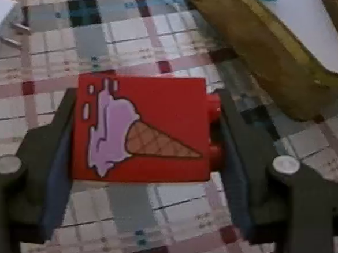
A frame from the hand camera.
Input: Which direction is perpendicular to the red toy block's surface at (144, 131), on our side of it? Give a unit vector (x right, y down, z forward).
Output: (0.06, -0.21, -0.98)
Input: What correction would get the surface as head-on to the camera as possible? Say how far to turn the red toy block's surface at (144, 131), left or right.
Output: 0°
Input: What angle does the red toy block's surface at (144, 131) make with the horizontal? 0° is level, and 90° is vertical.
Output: 12°
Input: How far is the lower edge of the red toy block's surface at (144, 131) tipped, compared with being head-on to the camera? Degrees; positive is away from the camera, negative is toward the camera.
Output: -11
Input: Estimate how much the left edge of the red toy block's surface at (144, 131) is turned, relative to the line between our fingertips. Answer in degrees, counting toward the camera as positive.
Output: -1
